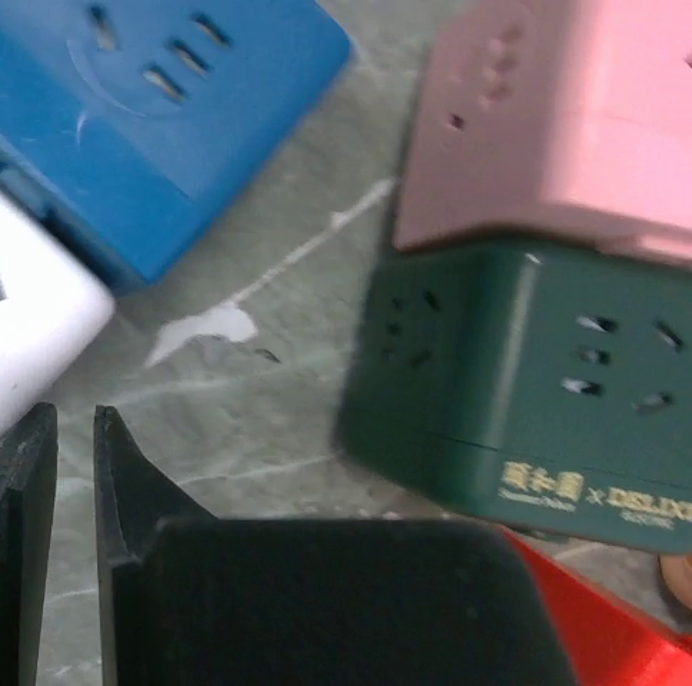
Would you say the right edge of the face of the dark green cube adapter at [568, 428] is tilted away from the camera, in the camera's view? Yes
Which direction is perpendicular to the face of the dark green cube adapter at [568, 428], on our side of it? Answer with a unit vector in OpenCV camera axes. [0.41, 0.04, -0.91]
